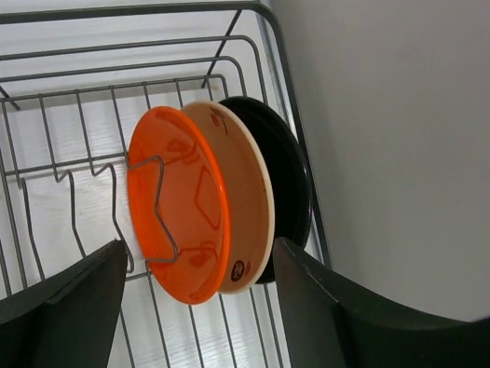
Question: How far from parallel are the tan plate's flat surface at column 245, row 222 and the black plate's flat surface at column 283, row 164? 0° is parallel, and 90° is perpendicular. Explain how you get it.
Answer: Normal (right, down, forward): [-0.81, 0.02, -0.58]
Other normal: [-0.67, 0.08, -0.74]
Result: 13°.

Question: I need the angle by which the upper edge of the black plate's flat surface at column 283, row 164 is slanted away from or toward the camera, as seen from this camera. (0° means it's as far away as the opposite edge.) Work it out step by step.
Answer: Normal (right, down, forward): [-0.67, 0.08, -0.74]
Result: 3° toward.

